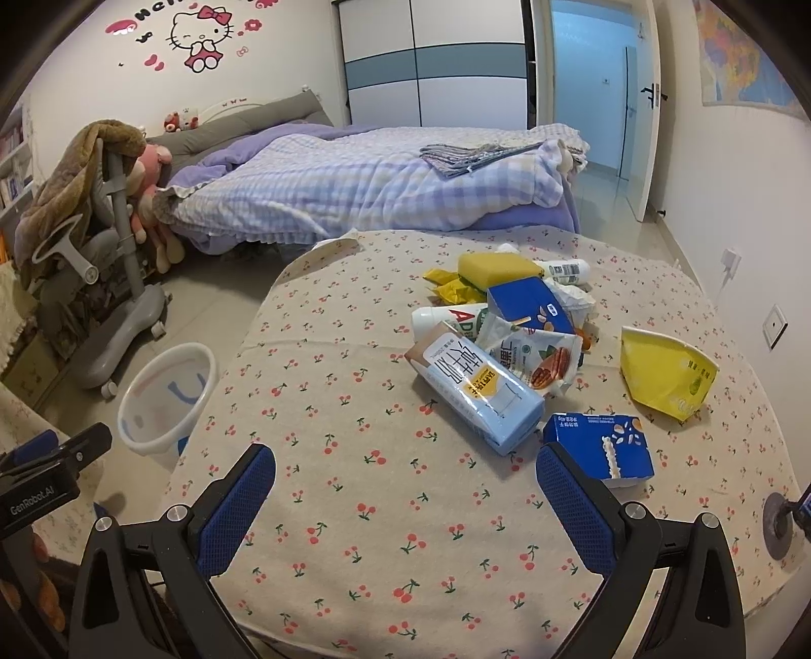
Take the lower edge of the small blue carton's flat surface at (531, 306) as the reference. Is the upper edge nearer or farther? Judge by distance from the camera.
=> Farther
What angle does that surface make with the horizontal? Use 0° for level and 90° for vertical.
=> 24°
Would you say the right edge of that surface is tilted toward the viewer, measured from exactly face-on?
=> No
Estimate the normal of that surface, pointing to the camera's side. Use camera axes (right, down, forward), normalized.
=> [0.09, -0.47, -0.88]
